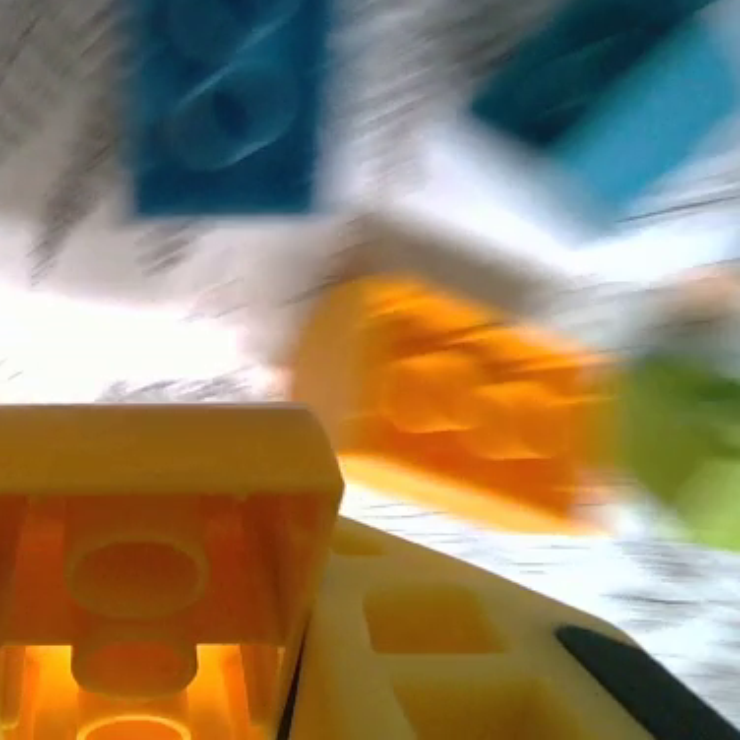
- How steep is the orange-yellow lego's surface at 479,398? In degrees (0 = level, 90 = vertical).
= 40°
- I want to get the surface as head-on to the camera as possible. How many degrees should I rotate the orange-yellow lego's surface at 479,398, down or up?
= Turn it down by 7°
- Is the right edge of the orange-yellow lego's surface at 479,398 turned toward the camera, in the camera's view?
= No
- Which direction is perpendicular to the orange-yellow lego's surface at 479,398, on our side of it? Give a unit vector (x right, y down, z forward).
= x=0.54, y=-0.12, z=-0.84
